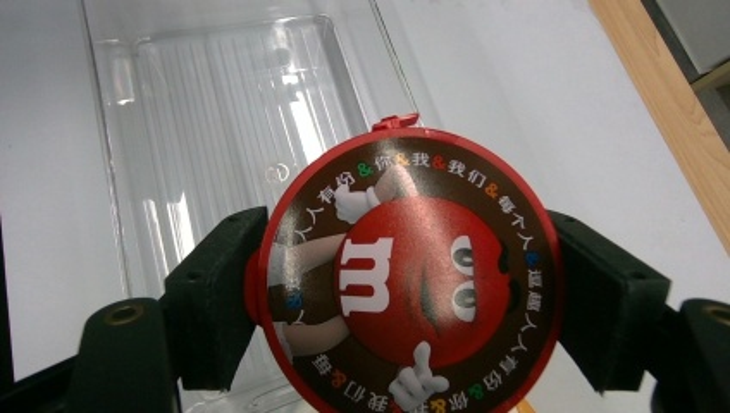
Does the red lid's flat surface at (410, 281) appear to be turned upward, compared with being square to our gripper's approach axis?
Yes

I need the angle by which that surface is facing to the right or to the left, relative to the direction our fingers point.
Right by 2°

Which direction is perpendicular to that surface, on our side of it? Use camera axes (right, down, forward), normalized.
(0.04, -0.04, -1.00)

